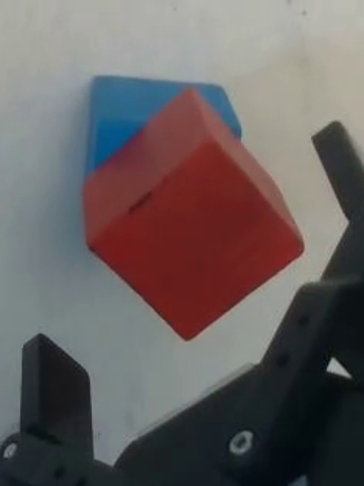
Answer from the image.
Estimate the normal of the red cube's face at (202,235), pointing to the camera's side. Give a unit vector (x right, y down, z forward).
(0.05, 0.48, -0.88)
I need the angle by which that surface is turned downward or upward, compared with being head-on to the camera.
downward by 28°
